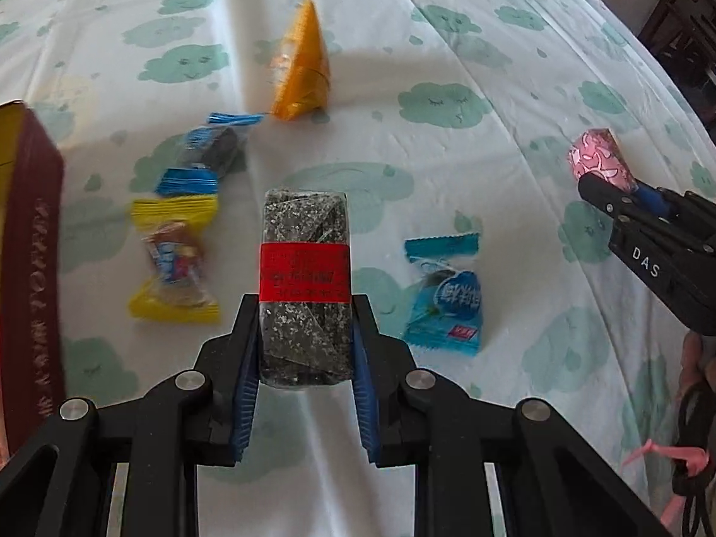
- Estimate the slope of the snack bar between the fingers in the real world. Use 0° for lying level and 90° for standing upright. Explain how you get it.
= Ends: lower x=305, y=386; upper x=309, y=189
Axis, upper to lower (right, down, forward): [0.03, 0.94, -0.33]
Up: [0.16, -0.36, -0.92]
Result: 2°
